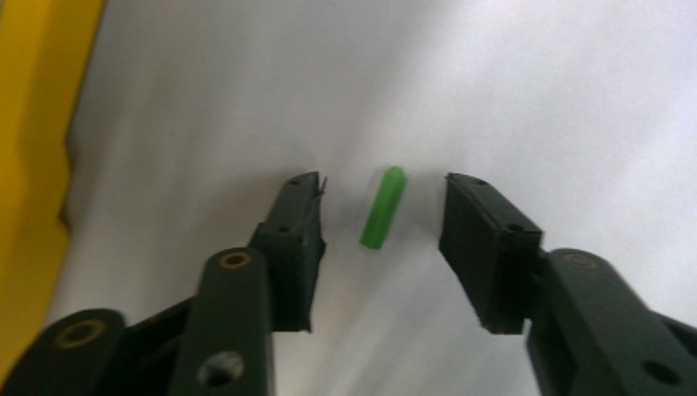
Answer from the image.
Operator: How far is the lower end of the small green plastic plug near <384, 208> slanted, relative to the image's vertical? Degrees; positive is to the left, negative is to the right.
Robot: 20
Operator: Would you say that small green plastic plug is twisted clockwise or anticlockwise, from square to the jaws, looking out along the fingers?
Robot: clockwise
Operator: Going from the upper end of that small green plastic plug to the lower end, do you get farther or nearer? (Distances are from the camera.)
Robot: farther
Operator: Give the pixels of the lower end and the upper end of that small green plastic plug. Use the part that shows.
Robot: <369, 249> and <399, 167>
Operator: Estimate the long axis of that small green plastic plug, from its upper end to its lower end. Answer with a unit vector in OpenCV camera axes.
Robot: x=-0.32, y=0.93, z=0.18
